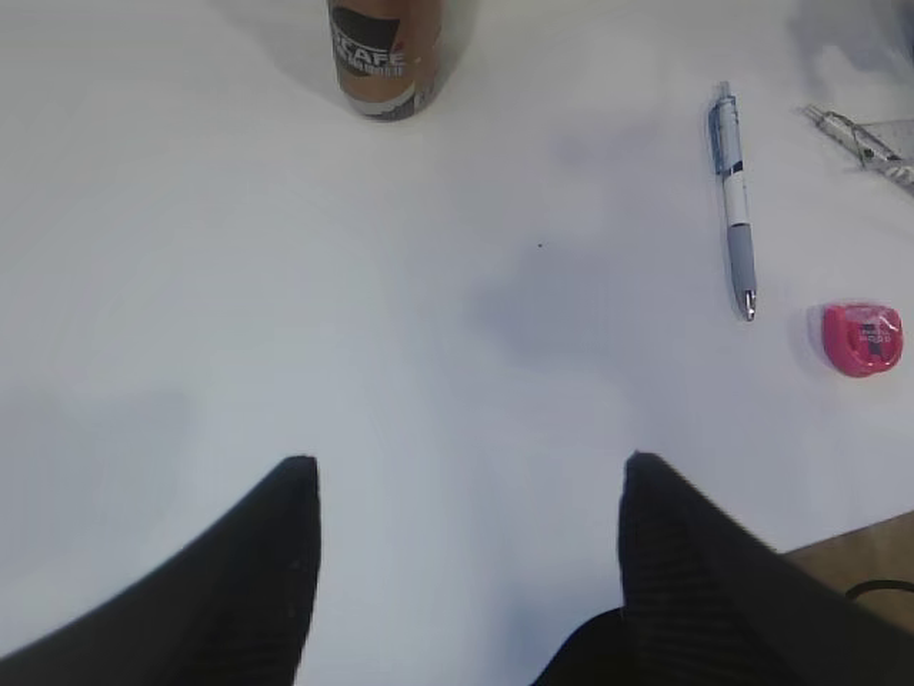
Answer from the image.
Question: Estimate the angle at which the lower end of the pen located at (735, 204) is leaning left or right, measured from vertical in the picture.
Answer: Right by 8 deg.

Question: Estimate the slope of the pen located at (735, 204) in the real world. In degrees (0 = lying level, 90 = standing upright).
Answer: 1 deg.

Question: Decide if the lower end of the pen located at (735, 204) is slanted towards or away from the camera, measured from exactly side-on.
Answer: Towards the camera.

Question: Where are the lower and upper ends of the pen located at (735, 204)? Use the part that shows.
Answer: (751, 320) and (719, 83)

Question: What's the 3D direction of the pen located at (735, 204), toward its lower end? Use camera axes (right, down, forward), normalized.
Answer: (0.02, 0.97, -0.24)

